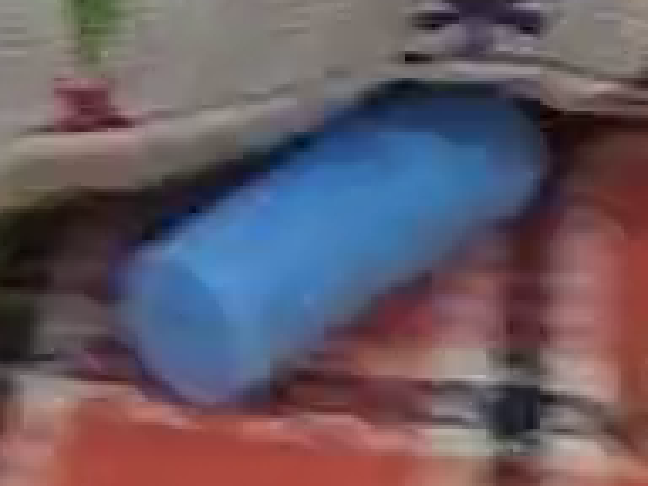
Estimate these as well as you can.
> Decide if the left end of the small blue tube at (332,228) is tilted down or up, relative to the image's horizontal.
Down
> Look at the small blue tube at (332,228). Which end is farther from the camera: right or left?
Right
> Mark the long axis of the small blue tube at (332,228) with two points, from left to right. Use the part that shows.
(137,360) and (530,103)
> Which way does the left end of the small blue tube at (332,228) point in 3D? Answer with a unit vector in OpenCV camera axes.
[-0.77, 0.48, -0.41]
